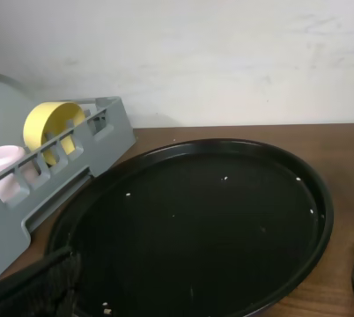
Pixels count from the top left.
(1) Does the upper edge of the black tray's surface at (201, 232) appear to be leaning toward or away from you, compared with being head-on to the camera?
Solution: Away.
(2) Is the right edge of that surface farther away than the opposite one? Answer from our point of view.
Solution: Nope.
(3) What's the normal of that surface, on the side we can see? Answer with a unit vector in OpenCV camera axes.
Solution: [-0.20, -0.86, -0.46]
